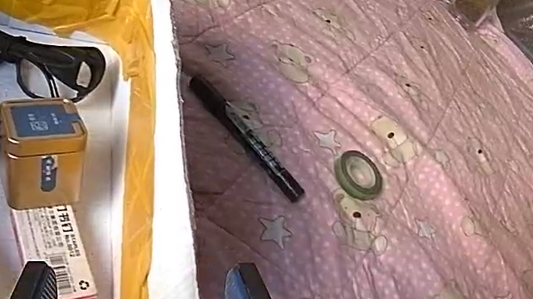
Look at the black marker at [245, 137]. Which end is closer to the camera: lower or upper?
The lower end.

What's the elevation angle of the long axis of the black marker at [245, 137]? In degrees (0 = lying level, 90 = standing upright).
0 degrees.

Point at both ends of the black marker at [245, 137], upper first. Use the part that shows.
[189, 76] and [300, 199]

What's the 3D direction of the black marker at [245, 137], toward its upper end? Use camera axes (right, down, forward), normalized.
x=-0.66, y=-0.73, z=0.15

